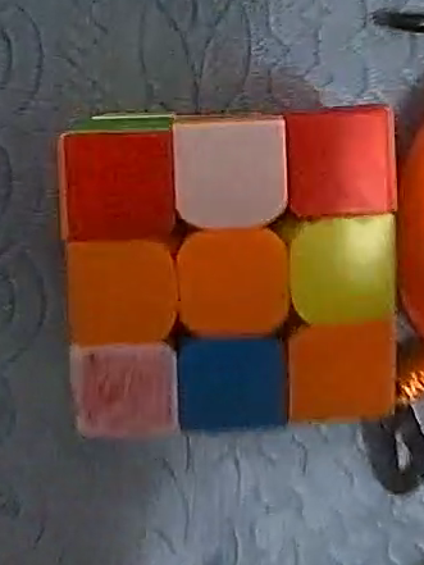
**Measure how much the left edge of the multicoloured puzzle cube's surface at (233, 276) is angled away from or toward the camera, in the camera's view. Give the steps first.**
Normal (right, down, forward): (0.03, 0.22, -0.97)
Result: Toward the camera by 3°

